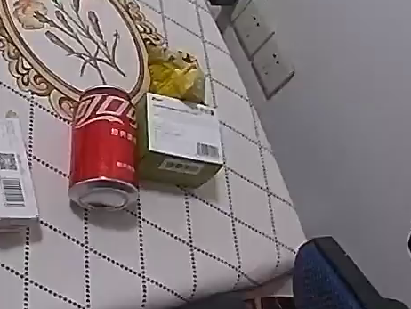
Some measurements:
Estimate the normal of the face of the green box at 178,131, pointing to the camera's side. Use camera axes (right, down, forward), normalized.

(0.51, -0.44, -0.74)

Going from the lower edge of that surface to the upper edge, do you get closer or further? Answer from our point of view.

further

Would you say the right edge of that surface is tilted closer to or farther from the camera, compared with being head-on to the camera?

farther

